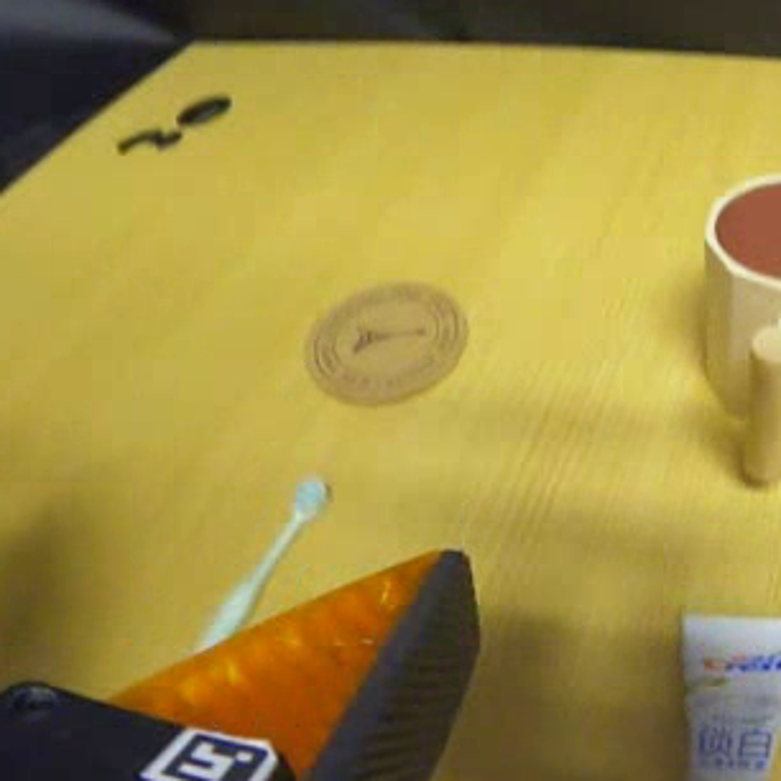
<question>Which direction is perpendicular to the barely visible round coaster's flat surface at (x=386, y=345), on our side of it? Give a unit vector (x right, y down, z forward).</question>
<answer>x=-0.29, y=-0.61, z=-0.74</answer>
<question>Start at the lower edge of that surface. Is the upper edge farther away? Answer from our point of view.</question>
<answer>yes</answer>
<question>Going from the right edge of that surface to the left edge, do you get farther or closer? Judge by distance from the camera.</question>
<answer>farther</answer>
